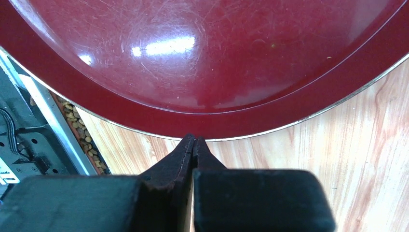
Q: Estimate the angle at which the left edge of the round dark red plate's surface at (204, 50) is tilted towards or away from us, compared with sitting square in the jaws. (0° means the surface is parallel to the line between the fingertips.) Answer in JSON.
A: {"direction": "away", "degrees": 6}
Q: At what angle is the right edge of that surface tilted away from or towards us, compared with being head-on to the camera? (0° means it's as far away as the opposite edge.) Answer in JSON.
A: {"direction": "towards", "degrees": 6}
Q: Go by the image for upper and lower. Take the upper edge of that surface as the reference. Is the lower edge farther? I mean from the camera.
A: Yes
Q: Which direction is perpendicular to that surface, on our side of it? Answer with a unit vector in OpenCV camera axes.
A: (-0.10, 0.48, -0.87)
